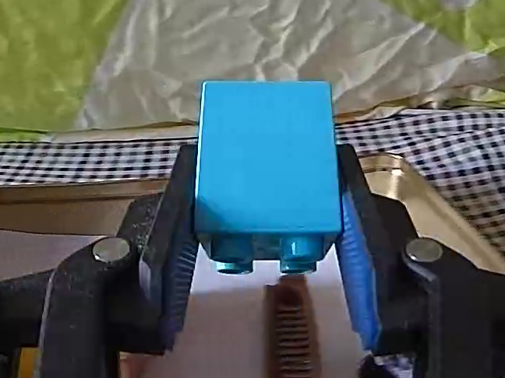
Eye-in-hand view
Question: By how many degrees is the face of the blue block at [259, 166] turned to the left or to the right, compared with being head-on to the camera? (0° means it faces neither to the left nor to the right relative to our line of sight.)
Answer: 1° left

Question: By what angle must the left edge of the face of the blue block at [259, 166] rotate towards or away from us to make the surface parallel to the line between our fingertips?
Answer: Turn it 1° towards us

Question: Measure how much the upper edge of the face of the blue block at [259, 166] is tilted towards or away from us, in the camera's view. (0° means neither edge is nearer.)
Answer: 24° away

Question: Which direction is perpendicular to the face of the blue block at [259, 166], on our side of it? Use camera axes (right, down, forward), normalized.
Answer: (-0.03, -0.36, -0.93)

